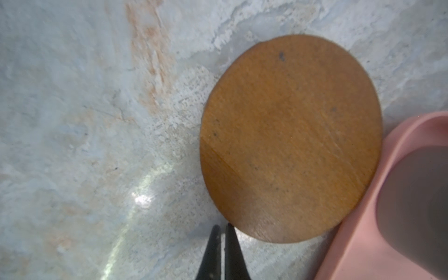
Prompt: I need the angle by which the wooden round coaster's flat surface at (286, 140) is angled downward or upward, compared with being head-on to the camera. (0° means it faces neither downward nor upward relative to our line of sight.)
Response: 8° down.

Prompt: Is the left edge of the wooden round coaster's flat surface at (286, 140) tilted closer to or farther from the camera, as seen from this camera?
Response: Closer.

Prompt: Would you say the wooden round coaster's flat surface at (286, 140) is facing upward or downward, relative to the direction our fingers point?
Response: Up.

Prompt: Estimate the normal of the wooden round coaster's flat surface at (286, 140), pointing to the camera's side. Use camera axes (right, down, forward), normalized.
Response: (0.12, 0.11, -0.99)

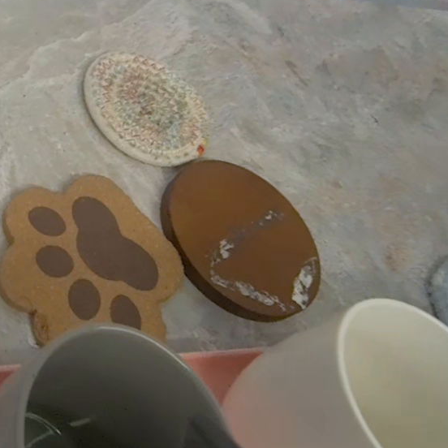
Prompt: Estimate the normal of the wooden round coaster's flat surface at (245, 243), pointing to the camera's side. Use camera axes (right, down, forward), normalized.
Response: (0.56, -0.46, -0.69)

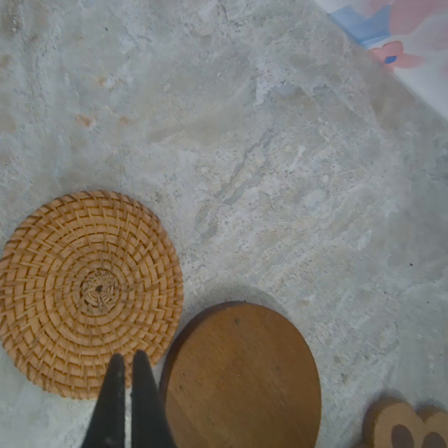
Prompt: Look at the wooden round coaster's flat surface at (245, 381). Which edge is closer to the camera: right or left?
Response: Left.

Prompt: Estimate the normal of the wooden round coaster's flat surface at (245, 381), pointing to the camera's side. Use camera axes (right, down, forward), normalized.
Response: (0.55, -0.05, -0.83)

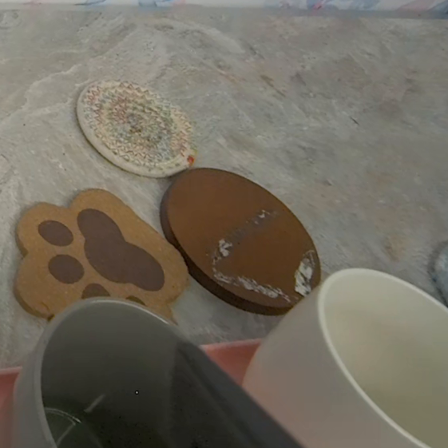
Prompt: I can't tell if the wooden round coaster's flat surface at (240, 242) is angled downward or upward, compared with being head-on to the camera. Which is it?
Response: Up.

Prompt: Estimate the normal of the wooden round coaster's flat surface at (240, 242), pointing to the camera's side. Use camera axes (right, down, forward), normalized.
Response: (0.45, -0.56, -0.70)

